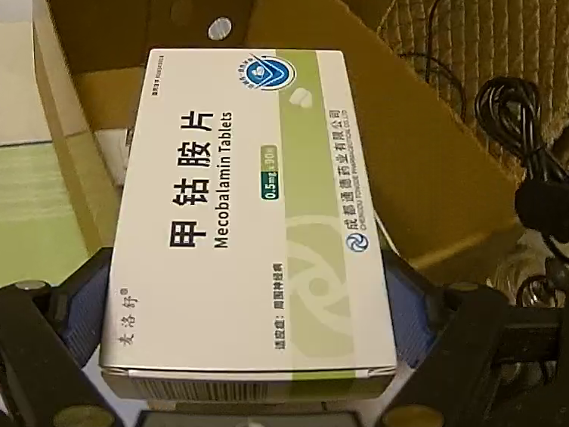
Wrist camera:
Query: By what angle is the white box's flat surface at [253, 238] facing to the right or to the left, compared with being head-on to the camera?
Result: 0°
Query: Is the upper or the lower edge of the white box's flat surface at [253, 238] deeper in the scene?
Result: upper
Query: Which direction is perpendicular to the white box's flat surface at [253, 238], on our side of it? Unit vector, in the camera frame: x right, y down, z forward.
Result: [0.05, -0.58, -0.82]
